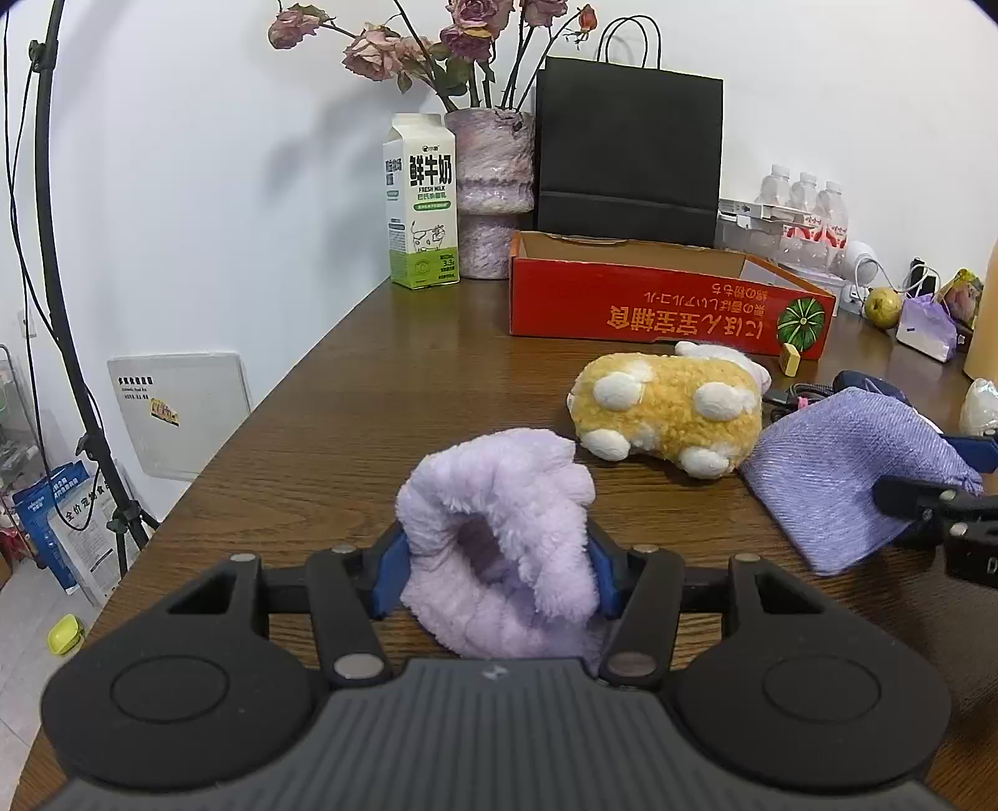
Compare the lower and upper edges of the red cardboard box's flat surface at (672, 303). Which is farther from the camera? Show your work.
Normal (right, down, forward): (-0.06, 0.50, -0.87)
Result: lower
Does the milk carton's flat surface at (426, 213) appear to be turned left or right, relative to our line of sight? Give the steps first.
Normal (right, down, forward): (0.54, 0.39, -0.74)
Result: right
